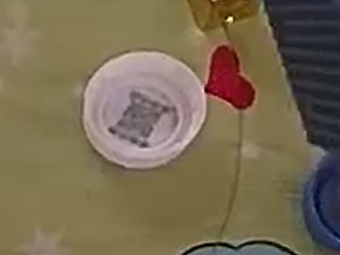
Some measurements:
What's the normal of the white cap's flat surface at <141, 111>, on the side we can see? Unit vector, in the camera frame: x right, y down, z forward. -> x=0.15, y=-0.35, z=-0.93
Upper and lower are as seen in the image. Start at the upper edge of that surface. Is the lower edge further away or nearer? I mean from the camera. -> nearer
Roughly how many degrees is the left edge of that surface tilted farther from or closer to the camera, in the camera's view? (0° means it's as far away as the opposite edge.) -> closer by 8°
